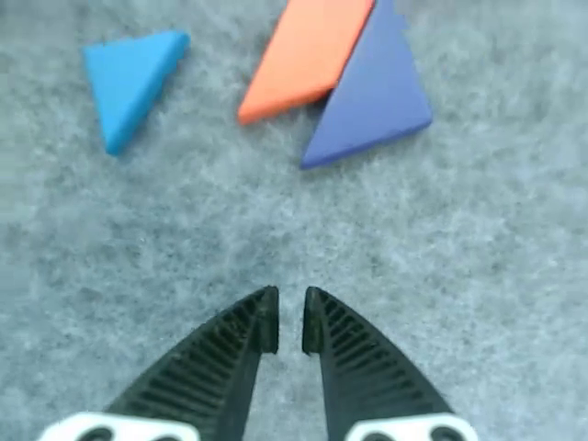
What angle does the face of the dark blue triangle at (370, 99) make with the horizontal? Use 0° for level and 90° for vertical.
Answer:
2°
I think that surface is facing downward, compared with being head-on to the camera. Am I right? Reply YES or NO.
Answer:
NO
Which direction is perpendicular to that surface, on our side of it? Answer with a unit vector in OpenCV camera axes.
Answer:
x=-0.04, y=-0.08, z=-1.00
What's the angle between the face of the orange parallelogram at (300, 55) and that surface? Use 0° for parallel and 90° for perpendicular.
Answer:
3°
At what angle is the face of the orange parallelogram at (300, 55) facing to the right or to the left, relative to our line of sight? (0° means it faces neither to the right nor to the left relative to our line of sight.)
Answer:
0°
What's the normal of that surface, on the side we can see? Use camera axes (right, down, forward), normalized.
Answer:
x=-0.01, y=-0.03, z=-1.00
